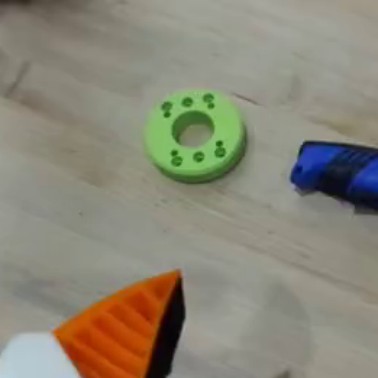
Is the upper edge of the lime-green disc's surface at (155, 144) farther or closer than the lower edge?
Farther.

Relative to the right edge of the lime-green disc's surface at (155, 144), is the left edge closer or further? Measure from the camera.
Further.

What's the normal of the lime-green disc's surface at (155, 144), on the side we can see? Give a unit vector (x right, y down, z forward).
(-0.19, -0.43, -0.88)

